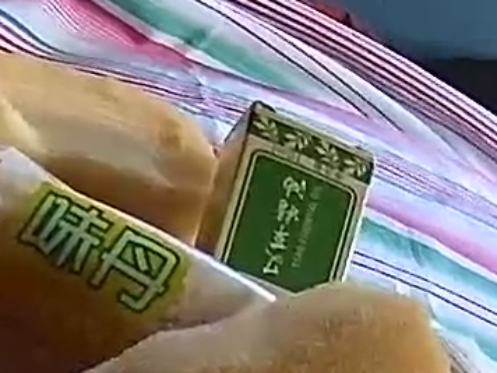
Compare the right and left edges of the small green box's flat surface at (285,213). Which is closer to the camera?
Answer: the left edge
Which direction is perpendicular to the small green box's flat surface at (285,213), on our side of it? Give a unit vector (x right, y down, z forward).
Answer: x=0.19, y=-0.06, z=-0.98
